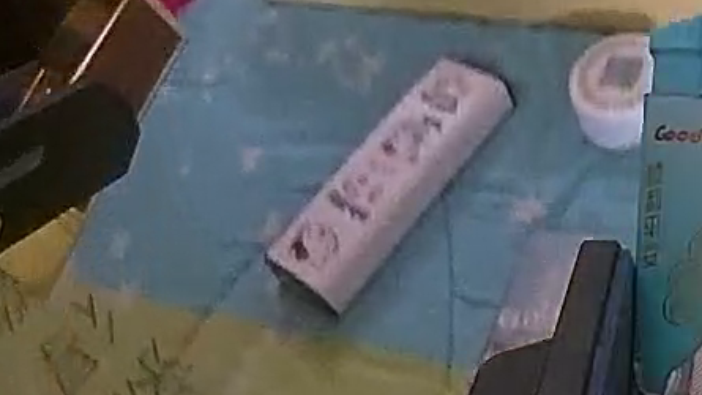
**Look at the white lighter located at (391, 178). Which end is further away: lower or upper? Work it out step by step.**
Ends: upper (489, 67); lower (294, 291)
Axis, lower to upper (right, down, forward): [0.65, -0.72, 0.22]
Result: Upper

